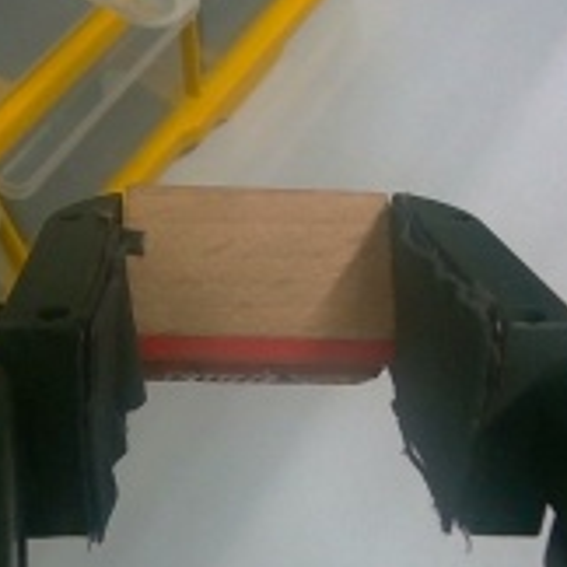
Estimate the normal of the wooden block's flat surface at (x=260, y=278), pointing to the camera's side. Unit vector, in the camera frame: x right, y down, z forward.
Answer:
x=0.14, y=-0.17, z=-0.98
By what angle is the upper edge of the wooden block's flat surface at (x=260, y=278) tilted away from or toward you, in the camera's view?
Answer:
away by 10 degrees
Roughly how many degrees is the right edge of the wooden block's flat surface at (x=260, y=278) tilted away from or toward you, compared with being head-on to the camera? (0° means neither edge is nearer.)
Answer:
away by 6 degrees
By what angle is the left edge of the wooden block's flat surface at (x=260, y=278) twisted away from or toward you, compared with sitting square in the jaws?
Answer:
toward by 1 degree
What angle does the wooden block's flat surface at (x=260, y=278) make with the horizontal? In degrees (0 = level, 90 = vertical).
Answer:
16 degrees
